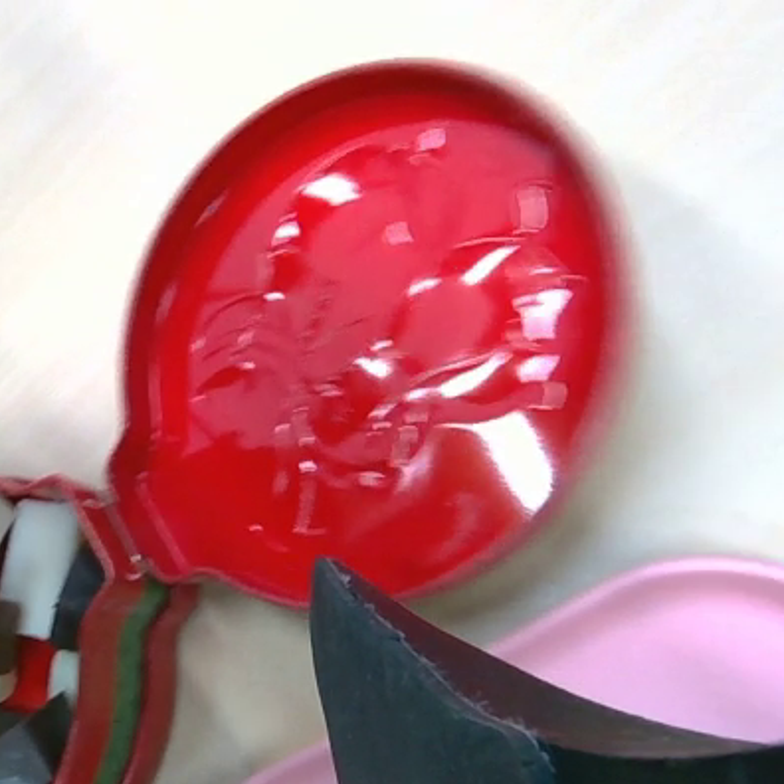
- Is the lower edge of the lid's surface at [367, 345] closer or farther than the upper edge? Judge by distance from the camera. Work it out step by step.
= Normal (right, down, forward): (-0.34, -0.16, -0.93)
Result: closer
